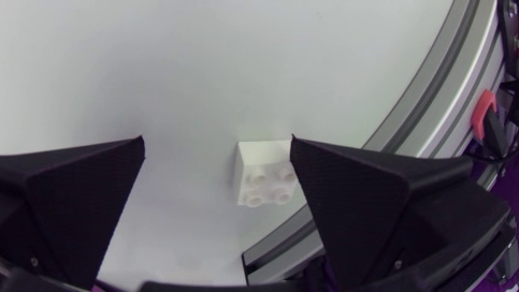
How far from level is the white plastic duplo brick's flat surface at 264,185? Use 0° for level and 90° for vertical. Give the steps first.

Normal (right, down, forward): x=0.25, y=0.58, z=-0.78
Up: x=0.23, y=0.59, z=-0.77
Result: 2 deg

